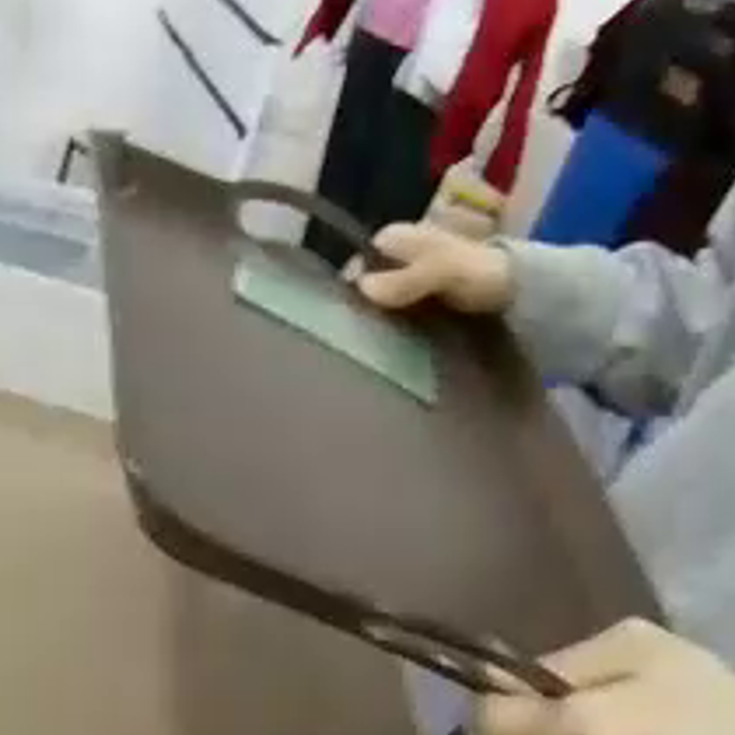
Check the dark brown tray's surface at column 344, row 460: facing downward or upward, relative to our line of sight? up
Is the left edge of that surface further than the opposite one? no
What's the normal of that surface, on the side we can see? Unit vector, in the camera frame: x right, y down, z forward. x=0.52, y=-0.78, z=-0.34
